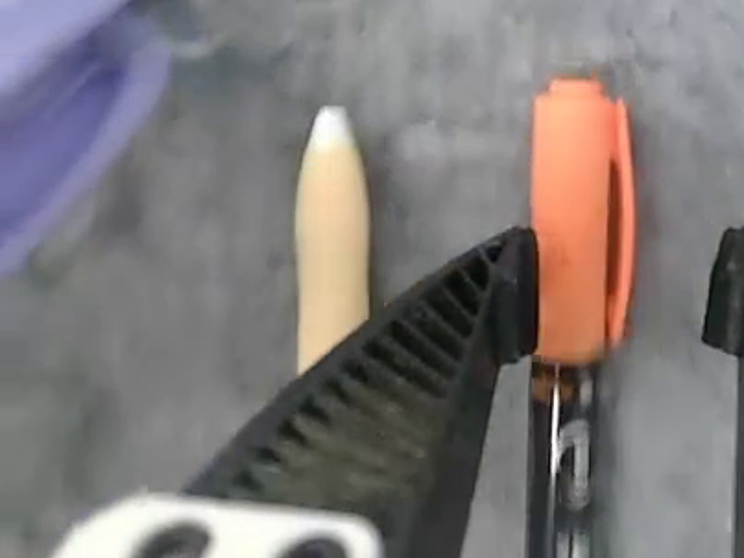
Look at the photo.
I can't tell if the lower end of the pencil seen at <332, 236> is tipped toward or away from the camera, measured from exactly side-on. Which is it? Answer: away
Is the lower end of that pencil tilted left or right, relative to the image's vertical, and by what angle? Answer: 0 degrees
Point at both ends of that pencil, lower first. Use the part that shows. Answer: <330, 371> and <332, 106>
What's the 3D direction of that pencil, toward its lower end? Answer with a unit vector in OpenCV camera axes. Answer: (0.02, 0.98, 0.21)
